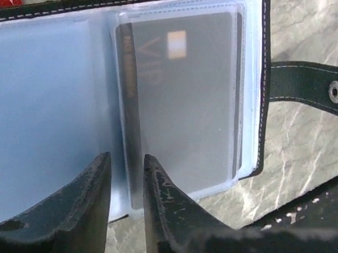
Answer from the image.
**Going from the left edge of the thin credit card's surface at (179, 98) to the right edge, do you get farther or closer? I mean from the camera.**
farther

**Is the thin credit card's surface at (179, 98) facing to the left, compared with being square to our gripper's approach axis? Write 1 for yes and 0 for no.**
0

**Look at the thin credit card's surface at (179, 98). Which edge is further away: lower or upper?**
lower

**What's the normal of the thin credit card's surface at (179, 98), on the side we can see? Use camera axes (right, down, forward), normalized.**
(0.53, 0.29, -0.80)

